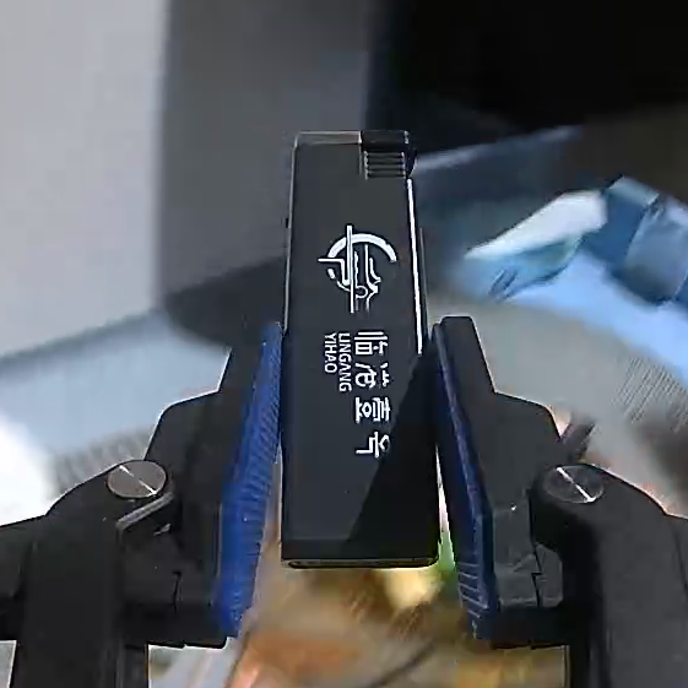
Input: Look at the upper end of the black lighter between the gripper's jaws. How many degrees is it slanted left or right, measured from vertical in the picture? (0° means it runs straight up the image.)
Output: 1 deg left
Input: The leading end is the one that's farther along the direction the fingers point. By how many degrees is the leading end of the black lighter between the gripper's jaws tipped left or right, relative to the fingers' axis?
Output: 1 deg left
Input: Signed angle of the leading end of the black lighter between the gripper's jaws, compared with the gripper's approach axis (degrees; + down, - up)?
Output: -35
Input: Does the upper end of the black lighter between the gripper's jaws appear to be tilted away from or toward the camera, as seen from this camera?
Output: Away
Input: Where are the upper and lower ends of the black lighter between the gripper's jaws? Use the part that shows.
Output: 349,131 and 360,570
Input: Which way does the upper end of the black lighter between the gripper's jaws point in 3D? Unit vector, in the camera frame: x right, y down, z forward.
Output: [-0.02, -0.91, 0.41]
